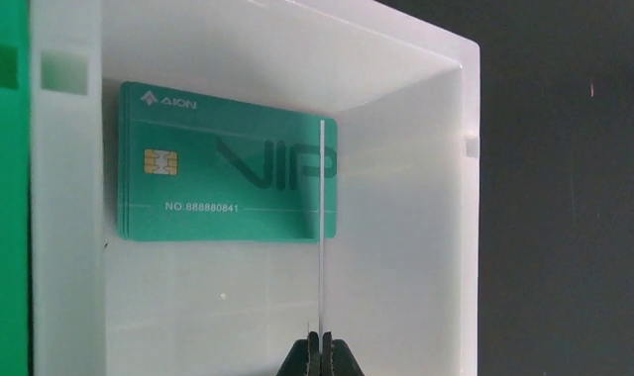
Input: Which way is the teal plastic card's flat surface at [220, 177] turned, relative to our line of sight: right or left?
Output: right
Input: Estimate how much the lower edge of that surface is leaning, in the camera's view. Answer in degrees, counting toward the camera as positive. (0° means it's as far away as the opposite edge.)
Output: 3
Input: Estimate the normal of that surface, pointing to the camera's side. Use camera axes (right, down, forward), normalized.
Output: x=0.56, y=-0.03, z=-0.83
